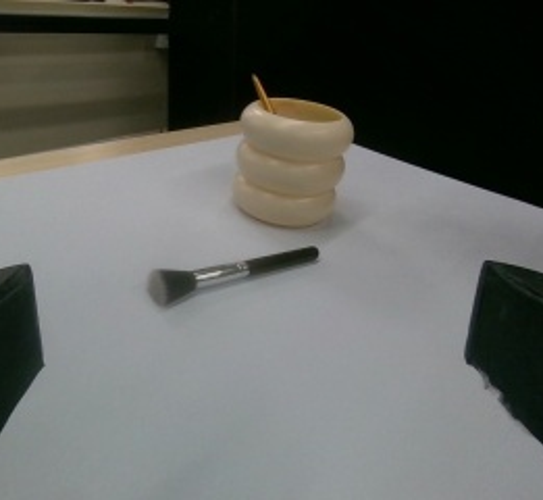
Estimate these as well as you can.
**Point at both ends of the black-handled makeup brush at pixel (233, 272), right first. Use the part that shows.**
(319, 252) and (148, 292)

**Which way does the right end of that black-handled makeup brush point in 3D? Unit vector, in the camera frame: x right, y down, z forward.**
(0.77, -0.16, 0.61)

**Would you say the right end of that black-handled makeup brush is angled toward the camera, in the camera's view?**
No.

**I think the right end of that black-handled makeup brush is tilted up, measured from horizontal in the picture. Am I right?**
Yes.

